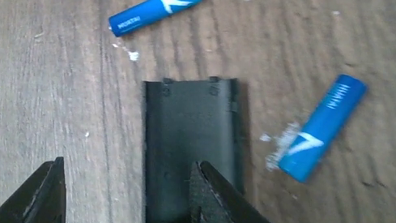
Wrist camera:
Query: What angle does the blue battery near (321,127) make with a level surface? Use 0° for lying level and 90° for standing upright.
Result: 0 degrees
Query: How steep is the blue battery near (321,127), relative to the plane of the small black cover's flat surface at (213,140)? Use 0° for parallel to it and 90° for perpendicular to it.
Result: 2 degrees
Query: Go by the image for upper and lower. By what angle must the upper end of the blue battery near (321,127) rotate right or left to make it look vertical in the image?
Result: Turn it 34 degrees left
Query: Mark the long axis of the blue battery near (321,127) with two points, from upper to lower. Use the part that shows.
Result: (354,78) and (289,174)
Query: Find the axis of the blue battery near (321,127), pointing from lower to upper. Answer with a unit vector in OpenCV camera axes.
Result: [0.56, -0.83, -0.01]
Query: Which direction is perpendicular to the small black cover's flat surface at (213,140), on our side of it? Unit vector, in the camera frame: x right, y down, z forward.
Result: [-0.02, 0.03, -1.00]
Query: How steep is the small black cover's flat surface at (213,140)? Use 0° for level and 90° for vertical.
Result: 6 degrees
